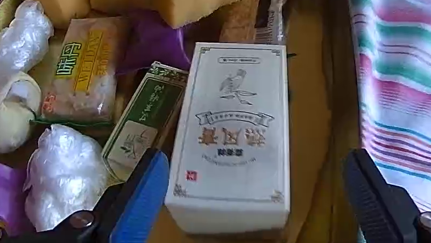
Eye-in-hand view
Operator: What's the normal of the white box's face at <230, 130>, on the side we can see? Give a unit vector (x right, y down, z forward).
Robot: x=-0.10, y=-0.54, z=-0.84
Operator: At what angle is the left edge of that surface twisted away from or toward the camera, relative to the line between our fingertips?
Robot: 0°.
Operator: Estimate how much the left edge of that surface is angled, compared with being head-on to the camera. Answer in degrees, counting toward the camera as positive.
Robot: -4
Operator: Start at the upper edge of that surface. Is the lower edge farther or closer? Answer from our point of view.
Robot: Closer.
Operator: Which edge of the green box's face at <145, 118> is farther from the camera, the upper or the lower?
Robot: Upper.
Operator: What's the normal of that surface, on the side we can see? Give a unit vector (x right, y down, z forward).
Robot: x=-0.07, y=-0.52, z=-0.85
